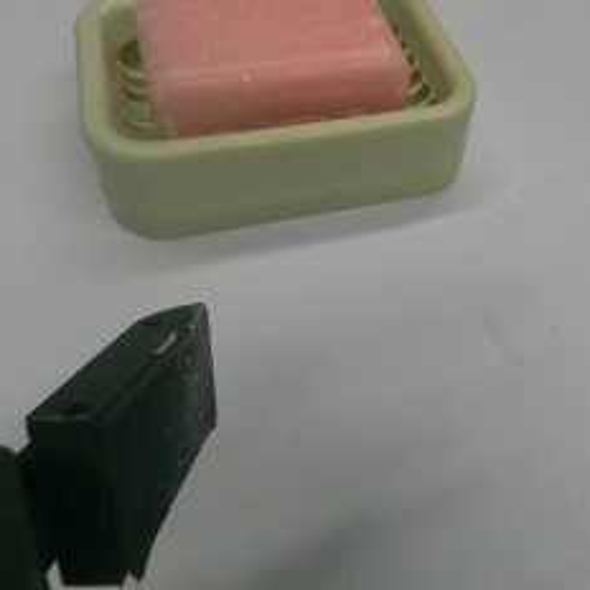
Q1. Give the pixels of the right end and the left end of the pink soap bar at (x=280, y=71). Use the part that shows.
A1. (x=407, y=63) and (x=145, y=79)

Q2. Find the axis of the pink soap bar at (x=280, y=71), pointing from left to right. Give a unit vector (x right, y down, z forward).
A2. [0.98, -0.15, 0.09]

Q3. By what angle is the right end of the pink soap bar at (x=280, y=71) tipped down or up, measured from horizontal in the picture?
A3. 4° up

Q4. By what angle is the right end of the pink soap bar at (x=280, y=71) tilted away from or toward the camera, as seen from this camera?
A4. 7° away from the camera

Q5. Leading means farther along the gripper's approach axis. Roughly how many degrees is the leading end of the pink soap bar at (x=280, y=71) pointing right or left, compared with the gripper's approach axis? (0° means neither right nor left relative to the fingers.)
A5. 75° right

